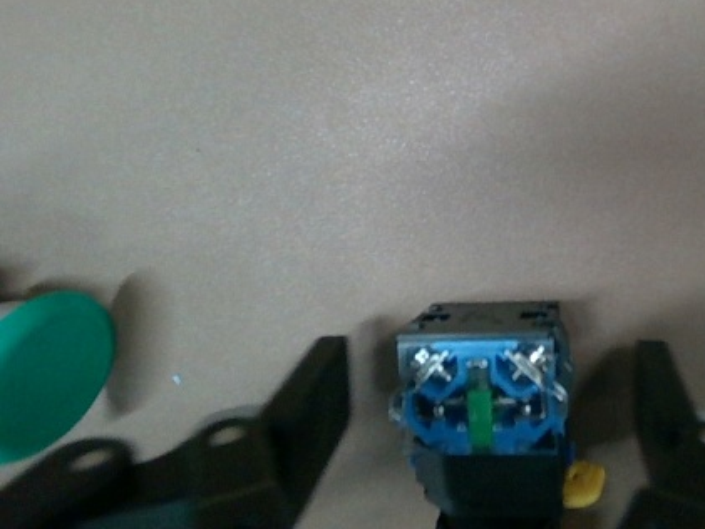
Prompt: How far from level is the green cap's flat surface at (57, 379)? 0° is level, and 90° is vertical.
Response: 84 degrees

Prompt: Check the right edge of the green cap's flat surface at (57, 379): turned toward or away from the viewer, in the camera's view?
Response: Away

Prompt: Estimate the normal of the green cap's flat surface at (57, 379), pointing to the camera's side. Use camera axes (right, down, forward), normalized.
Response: (0.86, -0.10, -0.50)

